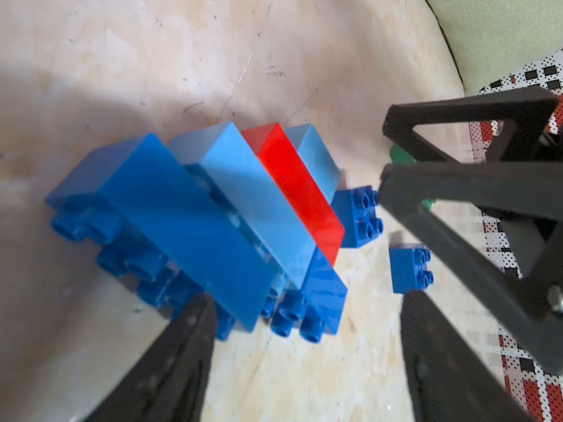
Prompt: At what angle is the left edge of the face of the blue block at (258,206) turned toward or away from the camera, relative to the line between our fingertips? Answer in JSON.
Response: {"direction": "toward", "degrees": 53}

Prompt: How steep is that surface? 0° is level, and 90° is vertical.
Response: 2°.

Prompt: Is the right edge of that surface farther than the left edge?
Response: Yes.

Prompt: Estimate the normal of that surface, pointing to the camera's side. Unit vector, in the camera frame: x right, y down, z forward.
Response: x=0.76, y=-0.01, z=-0.65

